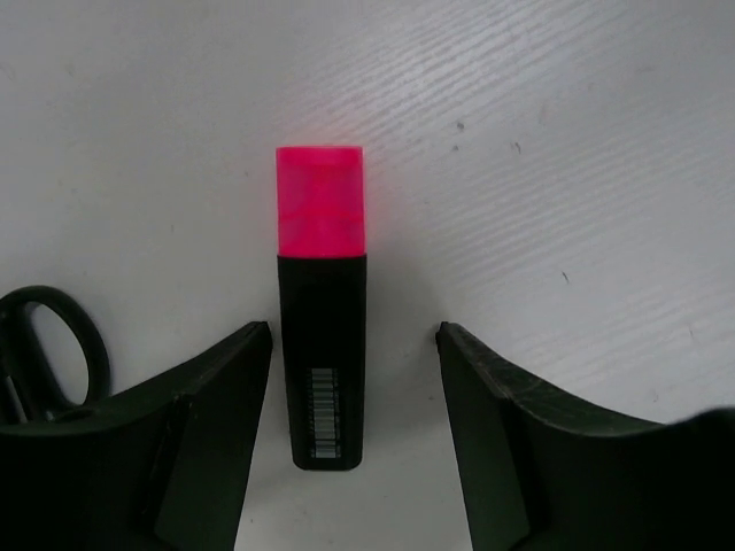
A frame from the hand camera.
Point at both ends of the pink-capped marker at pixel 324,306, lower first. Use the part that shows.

331,470 and 318,147

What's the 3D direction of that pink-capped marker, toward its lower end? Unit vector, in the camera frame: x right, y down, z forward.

[0.02, 0.98, 0.22]

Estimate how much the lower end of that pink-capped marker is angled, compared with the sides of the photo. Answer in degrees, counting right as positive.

2

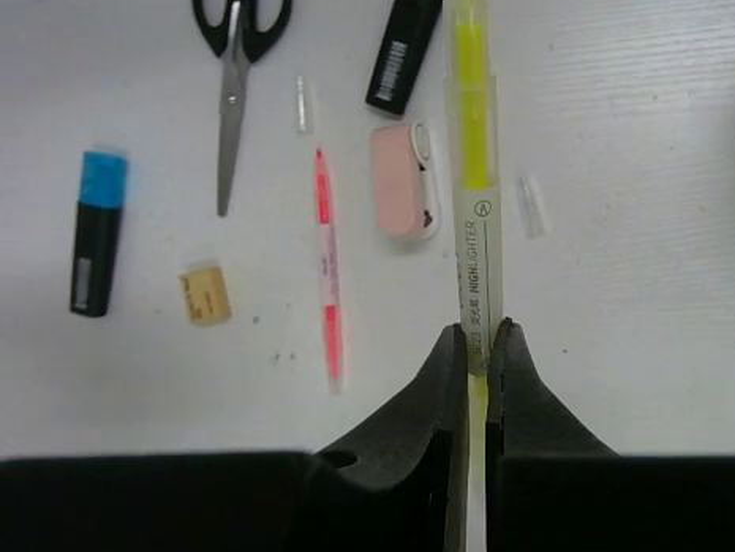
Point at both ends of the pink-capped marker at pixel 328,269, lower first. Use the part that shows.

337,389 and 320,149

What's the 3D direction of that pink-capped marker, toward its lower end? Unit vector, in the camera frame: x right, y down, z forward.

[0.06, 0.99, 0.08]

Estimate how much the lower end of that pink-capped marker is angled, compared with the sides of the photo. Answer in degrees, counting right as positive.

4

